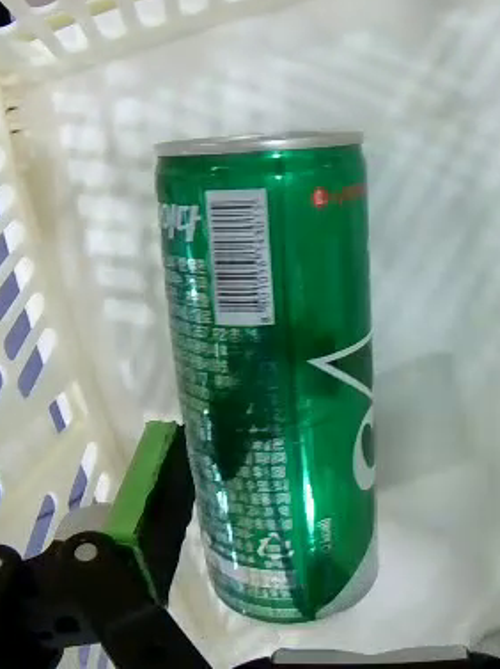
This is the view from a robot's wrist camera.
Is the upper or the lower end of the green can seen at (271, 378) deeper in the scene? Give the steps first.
Ends: lower (292, 622); upper (260, 133)
Axis, upper to lower (right, down, forward): [0.06, 0.96, 0.29]
Result: Lower.
